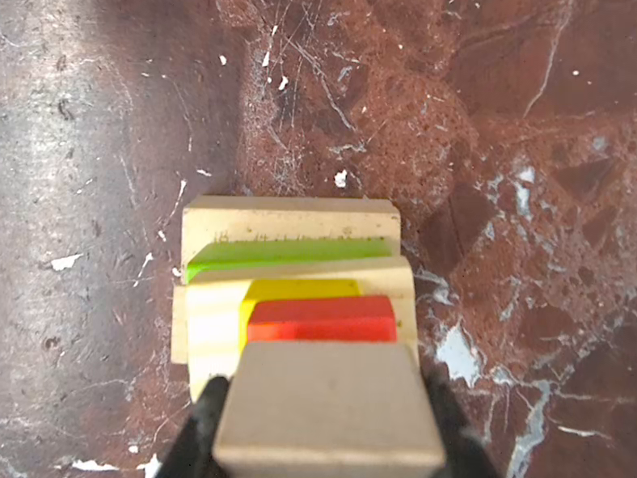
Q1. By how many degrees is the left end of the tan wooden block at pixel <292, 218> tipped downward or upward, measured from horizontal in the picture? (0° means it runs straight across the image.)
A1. 1° downward.

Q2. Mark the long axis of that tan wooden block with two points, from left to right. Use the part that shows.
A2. <181, 220> and <400, 217>

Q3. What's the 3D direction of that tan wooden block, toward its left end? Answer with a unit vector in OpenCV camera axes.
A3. x=-1.00, y=0.01, z=-0.01

